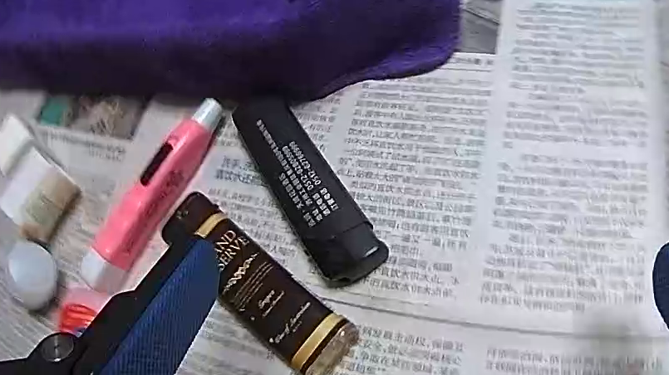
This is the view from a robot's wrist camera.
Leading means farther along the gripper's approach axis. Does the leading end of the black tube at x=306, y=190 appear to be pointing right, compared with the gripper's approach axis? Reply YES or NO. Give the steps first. Ends: upper x=252, y=97; lower x=364, y=279
Axis, lower to upper (right, down, forward): (-0.48, -0.72, 0.50)
Fingers: (0.18, -0.43, 0.89)
Result: NO
